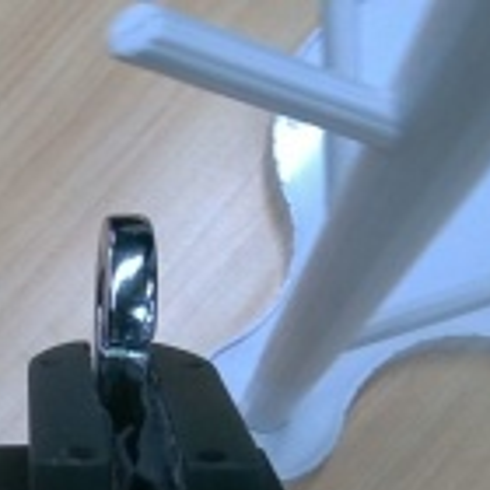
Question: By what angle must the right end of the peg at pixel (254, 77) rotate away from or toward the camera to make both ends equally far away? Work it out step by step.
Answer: Ends: right (403, 125); left (109, 32)
Axis, left to right (right, down, forward): x=0.73, y=0.13, z=0.67
Result: turn it toward the camera by 41 degrees

